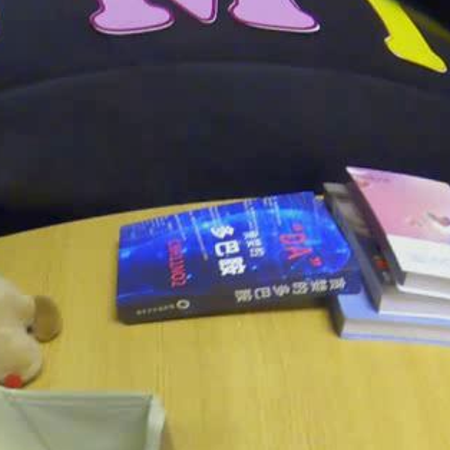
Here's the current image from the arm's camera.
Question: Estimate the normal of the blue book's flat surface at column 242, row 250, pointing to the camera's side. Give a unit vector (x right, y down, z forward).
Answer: x=-0.22, y=-0.80, z=-0.56

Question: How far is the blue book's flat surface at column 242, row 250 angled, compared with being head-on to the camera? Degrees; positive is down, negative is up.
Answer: -52

